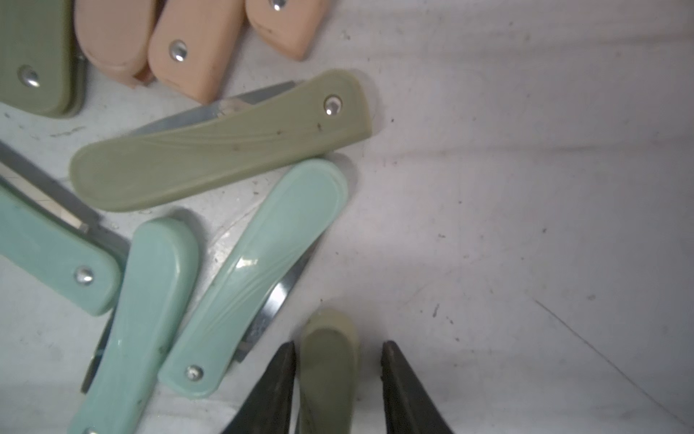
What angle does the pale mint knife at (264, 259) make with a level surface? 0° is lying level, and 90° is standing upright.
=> 1 degree.
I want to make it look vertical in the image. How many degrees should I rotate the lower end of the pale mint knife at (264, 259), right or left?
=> Turn it right by 35 degrees.
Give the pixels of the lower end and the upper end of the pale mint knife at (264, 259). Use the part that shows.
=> (171, 389) and (332, 163)
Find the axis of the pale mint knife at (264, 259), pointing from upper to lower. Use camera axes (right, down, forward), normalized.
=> x=-0.62, y=0.78, z=0.06
